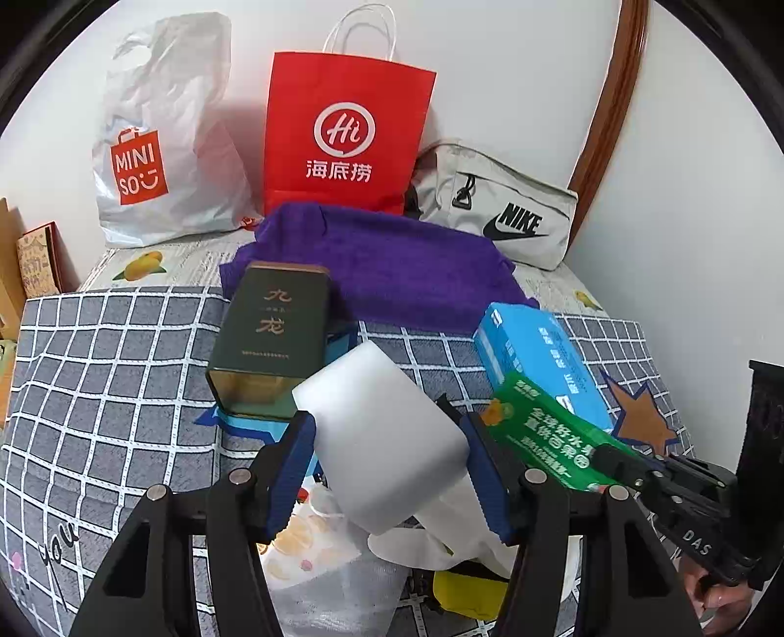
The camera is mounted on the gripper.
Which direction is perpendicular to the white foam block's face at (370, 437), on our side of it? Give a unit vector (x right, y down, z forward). (-0.32, -0.71, -0.62)
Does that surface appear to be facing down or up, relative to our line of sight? Up
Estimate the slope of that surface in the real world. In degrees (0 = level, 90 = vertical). 32°
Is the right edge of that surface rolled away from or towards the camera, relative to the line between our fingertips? Towards the camera
